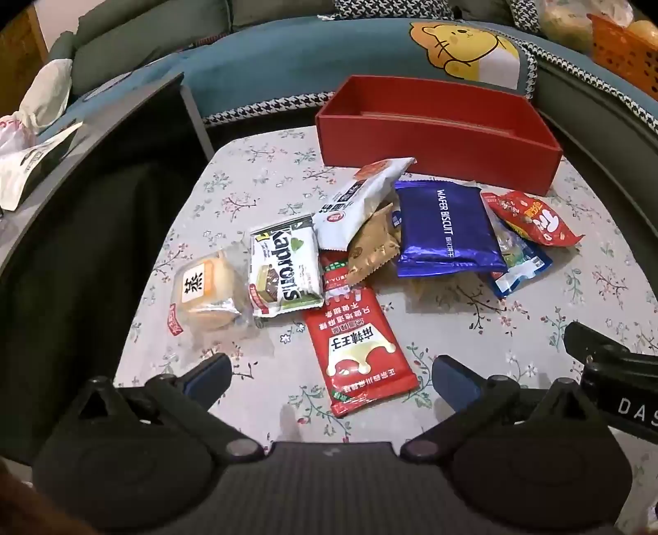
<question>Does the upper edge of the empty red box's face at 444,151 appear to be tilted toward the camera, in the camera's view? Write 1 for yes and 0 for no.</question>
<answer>1</answer>
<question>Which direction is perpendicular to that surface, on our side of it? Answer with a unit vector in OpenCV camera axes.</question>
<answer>(-0.27, 0.77, -0.57)</answer>
